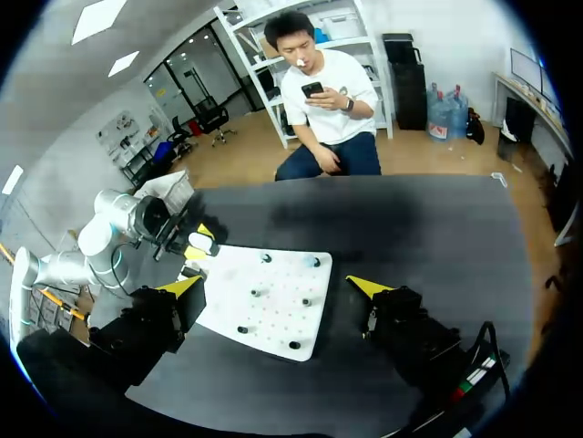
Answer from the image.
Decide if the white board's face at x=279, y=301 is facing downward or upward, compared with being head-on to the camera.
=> up
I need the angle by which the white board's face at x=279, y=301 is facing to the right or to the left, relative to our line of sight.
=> left by 23°
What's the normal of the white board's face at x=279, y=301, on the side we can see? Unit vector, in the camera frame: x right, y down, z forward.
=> (-0.33, -0.61, -0.72)
